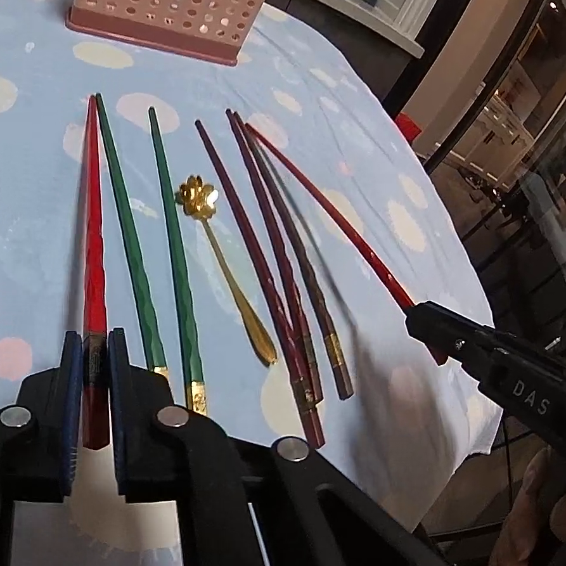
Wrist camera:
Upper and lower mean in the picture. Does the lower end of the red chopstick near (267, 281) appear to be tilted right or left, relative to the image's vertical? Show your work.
Ends: lower (317, 448); upper (196, 120)
Result: right
